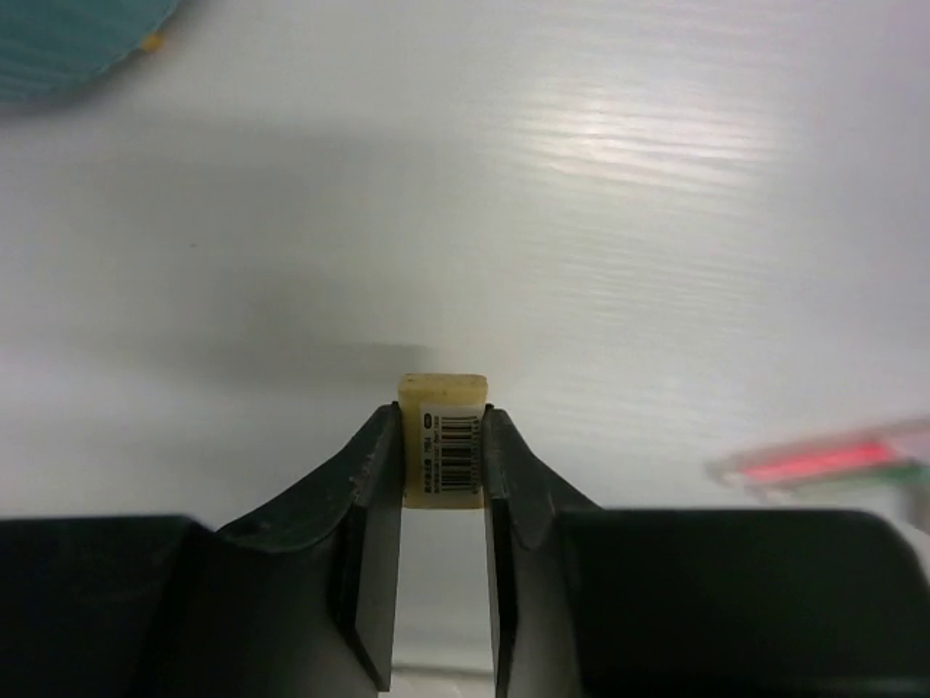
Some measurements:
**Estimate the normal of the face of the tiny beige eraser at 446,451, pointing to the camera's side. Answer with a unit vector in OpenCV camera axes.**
(-0.02, 0.23, -0.97)

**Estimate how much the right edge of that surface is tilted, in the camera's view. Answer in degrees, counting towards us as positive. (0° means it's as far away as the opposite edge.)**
3

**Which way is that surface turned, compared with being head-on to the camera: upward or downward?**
down

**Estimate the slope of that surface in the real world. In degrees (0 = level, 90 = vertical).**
4°

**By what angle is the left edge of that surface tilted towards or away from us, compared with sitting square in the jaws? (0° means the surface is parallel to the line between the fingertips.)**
1° away

